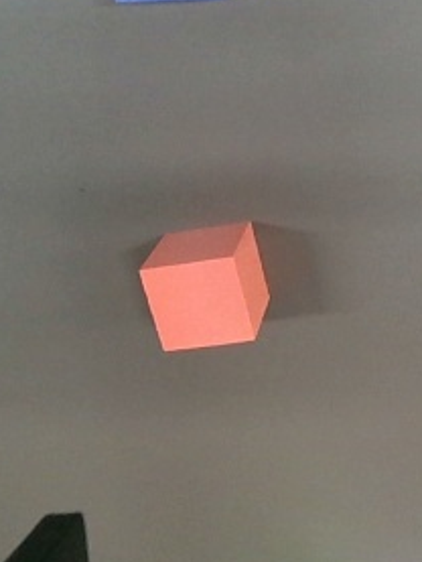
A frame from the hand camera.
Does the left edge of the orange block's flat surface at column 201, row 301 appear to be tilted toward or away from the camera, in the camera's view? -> away
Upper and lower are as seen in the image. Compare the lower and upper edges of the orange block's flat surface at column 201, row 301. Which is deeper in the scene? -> lower
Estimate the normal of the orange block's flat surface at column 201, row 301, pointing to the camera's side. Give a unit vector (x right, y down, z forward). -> [-0.21, 0.43, -0.88]
